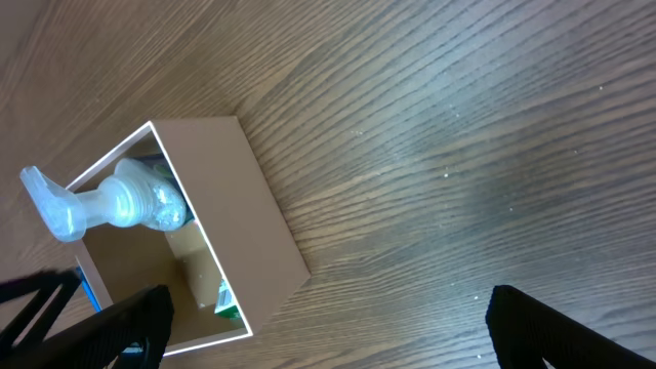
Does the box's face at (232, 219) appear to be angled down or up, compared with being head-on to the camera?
up
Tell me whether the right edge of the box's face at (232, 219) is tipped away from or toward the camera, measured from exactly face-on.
away from the camera
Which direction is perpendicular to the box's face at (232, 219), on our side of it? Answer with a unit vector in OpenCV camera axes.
x=0.82, y=-0.38, z=-0.44
